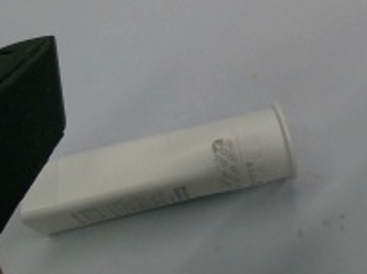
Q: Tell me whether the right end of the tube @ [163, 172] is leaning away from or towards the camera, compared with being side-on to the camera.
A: Towards the camera.
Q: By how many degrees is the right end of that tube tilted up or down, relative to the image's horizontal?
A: 14 degrees up.
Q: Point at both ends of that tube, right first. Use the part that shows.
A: [291, 140] and [18, 207]
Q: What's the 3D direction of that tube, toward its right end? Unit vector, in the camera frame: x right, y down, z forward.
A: [0.97, -0.22, -0.12]
